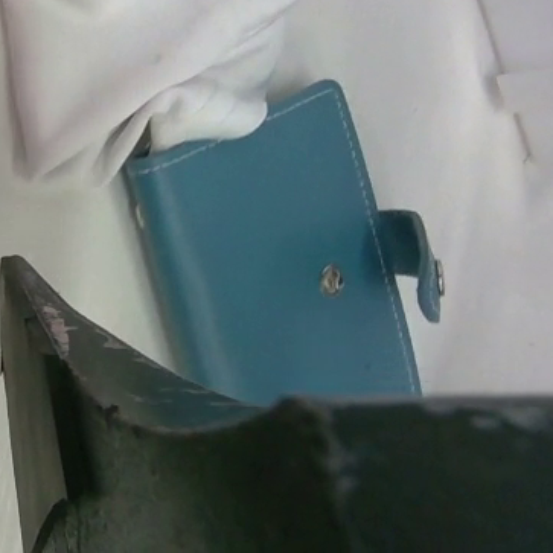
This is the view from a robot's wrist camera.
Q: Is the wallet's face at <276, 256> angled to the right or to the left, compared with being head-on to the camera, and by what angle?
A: 47 degrees right.
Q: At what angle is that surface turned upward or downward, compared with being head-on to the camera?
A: 6 degrees down.
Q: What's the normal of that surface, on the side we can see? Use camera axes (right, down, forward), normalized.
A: (0.72, 0.09, -0.68)
